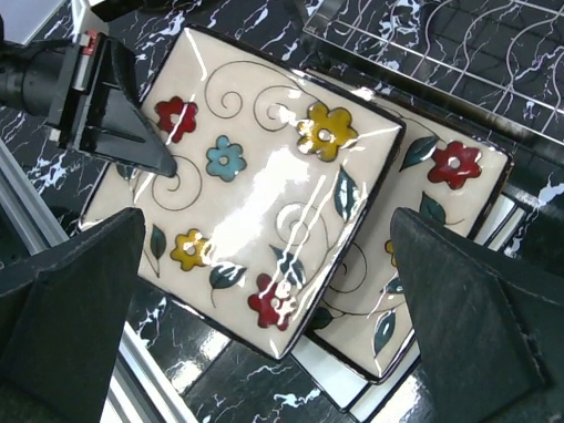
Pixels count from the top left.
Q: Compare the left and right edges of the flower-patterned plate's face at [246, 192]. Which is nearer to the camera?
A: Right.
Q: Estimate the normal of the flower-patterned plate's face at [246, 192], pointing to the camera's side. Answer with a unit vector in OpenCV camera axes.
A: [-0.21, 0.01, -0.98]
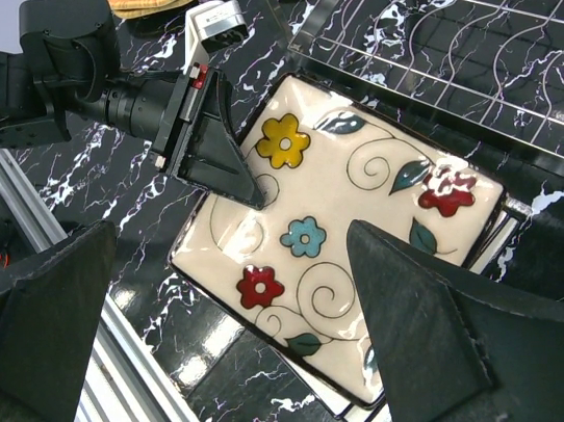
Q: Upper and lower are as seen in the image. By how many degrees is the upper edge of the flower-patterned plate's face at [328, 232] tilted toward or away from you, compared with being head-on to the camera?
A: 6° away.
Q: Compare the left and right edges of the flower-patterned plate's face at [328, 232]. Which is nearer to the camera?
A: Right.
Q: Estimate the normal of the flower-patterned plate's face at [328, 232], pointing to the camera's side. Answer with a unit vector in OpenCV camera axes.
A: [-0.30, -0.15, -0.94]
